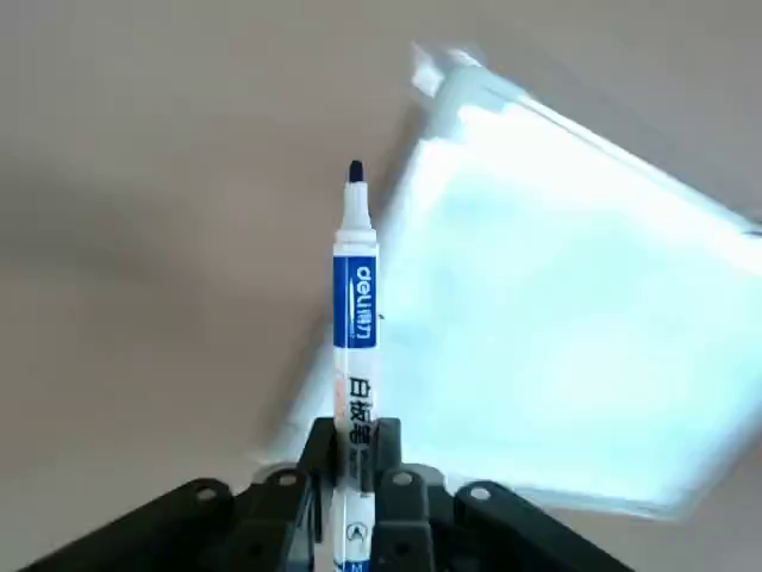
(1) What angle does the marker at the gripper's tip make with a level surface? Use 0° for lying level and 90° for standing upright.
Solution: 25 degrees
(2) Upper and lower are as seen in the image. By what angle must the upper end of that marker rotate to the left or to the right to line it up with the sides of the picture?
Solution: 0 degrees
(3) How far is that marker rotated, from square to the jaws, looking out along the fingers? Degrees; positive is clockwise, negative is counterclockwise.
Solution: 1
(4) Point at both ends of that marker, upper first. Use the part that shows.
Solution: 357,161 and 354,571
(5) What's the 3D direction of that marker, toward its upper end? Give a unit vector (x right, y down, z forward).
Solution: [0.01, -1.00, -0.02]
